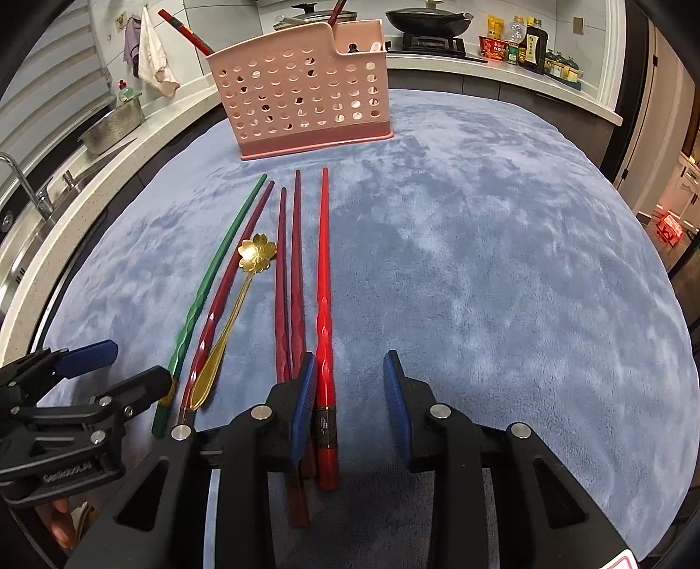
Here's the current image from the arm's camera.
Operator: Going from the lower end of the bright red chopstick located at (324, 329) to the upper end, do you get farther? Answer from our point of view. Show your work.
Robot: Ends: upper (325, 167); lower (329, 490)
Axis, lower to upper (right, down, forward): (-0.06, -0.80, 0.60)
Result: yes
